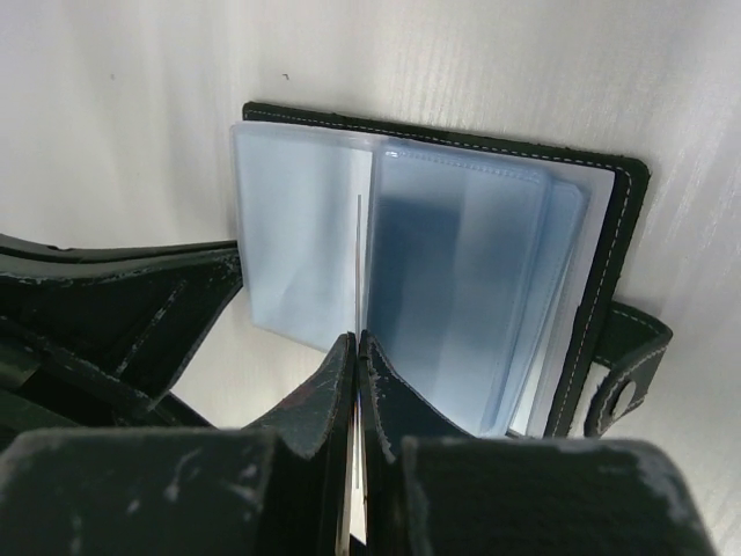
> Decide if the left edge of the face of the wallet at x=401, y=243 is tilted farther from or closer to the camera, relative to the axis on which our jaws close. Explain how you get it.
Normal (right, down, forward): x=-0.54, y=0.31, z=-0.78
Line between the fingertips: x=1.00, y=0.01, z=0.01
Result: Farther
